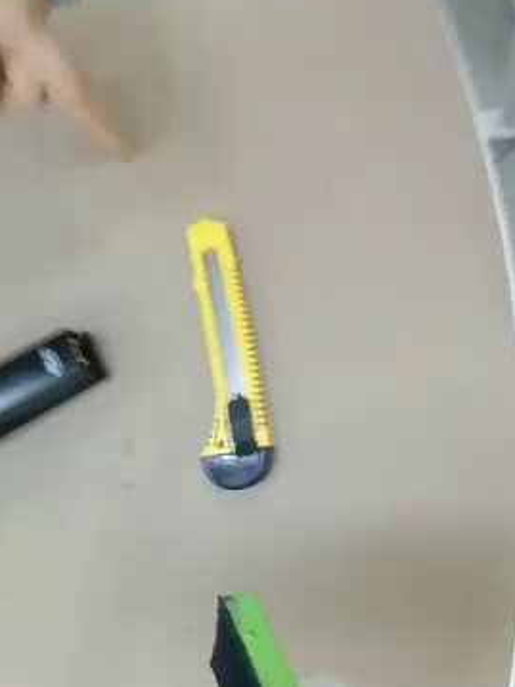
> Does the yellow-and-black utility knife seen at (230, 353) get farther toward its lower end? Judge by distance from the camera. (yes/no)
No.
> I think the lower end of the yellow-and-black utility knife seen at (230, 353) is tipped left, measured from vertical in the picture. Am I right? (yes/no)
No.
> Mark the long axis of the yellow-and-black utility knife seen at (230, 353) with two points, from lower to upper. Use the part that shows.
(249, 488) and (206, 220)
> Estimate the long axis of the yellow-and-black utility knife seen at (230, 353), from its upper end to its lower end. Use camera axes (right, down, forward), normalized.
[0.16, 0.96, -0.21]
